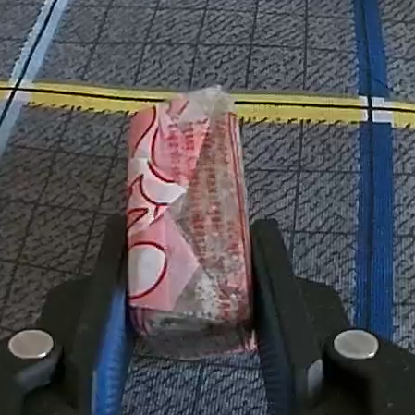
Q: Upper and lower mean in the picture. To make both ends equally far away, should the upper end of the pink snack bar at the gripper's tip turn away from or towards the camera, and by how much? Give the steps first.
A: Ends: upper (183, 88); lower (193, 357)
Axis, lower to upper (right, down, forward): [-0.05, -0.91, 0.41]
Result: turn it towards the camera by 24°
